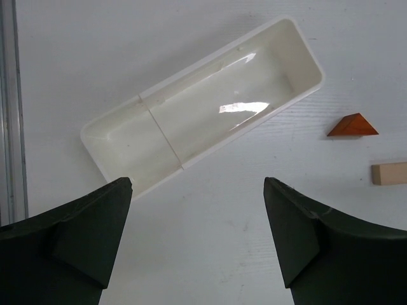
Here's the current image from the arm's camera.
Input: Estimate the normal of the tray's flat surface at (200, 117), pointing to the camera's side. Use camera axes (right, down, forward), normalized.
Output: x=0.09, y=0.00, z=-1.00
